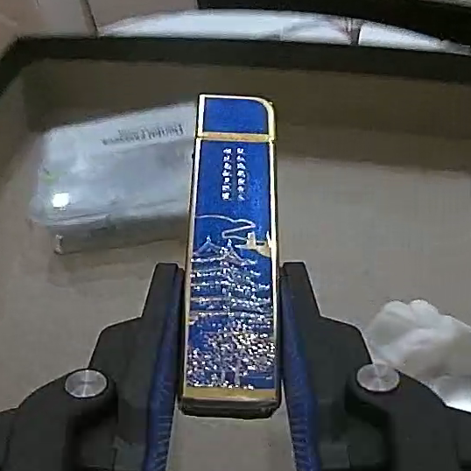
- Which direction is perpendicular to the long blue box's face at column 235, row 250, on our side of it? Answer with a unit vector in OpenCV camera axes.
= (0.04, -0.54, -0.84)
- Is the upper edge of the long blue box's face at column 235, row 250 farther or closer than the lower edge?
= Farther
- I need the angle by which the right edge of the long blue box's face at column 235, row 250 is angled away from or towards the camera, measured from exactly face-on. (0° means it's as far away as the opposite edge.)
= Away by 2°
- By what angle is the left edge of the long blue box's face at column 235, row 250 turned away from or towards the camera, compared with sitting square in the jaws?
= Towards by 1°
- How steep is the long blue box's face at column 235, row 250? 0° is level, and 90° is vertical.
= 10°
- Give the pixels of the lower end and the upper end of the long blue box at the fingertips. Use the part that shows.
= column 232, row 417 and column 232, row 95
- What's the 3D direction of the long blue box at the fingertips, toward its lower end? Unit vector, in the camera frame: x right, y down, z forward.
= (0.00, 0.85, -0.53)
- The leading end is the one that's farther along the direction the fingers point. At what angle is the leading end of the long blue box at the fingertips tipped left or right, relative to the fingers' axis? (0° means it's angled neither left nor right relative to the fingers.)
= 0°
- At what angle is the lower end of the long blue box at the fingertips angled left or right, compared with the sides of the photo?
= 0°
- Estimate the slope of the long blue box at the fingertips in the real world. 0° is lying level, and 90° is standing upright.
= 1°
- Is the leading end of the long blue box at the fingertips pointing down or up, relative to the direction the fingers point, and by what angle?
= Up by 34°
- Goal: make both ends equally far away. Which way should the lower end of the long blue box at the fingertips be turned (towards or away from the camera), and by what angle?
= Turn it away from the camera by 33°
